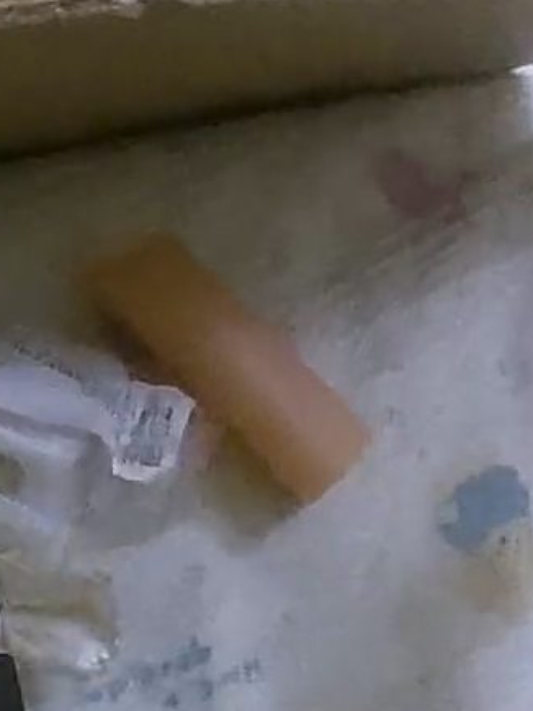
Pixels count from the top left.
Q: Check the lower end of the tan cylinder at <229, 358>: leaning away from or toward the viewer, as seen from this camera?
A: Toward the viewer
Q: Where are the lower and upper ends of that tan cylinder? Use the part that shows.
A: <342, 476> and <112, 243>
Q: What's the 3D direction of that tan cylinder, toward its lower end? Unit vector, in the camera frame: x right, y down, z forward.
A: x=0.70, y=0.69, z=-0.16
